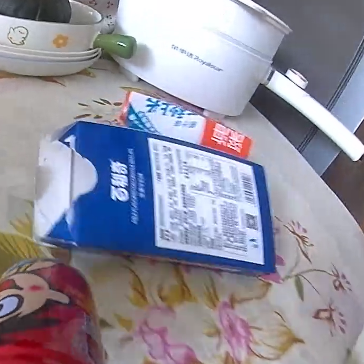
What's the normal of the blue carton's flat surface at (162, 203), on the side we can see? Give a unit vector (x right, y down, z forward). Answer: x=0.47, y=-0.42, z=-0.78
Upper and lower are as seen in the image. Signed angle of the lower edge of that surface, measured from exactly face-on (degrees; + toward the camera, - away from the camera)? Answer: 23
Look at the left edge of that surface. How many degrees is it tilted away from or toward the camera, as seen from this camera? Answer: 27° toward the camera
